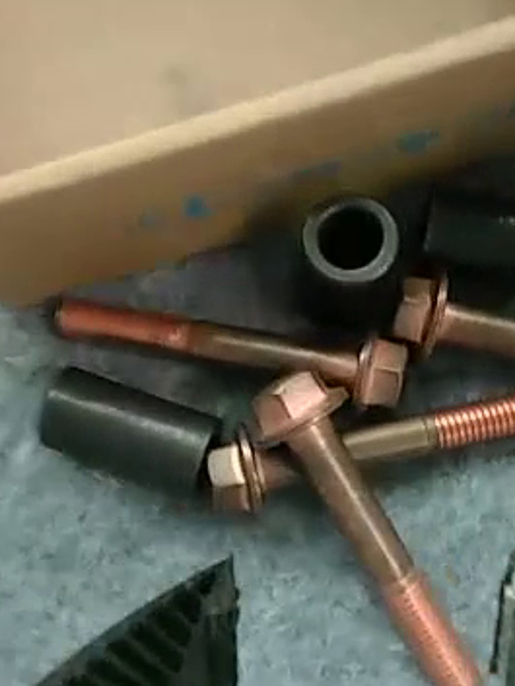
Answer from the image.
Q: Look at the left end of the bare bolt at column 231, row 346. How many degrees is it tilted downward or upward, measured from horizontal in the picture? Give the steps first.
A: Ends: left column 53, row 312; right column 403, row 379
Result: 11 degrees upward
